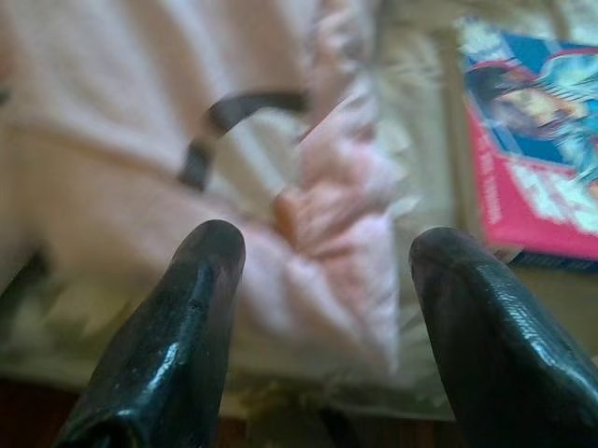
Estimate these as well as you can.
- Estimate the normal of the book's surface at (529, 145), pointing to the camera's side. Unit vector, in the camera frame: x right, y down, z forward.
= (0.13, -0.41, -0.90)
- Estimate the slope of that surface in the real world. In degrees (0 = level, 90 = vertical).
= 0°
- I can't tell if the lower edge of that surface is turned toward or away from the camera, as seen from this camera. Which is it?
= Toward the camera
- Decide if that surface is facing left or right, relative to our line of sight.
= Right
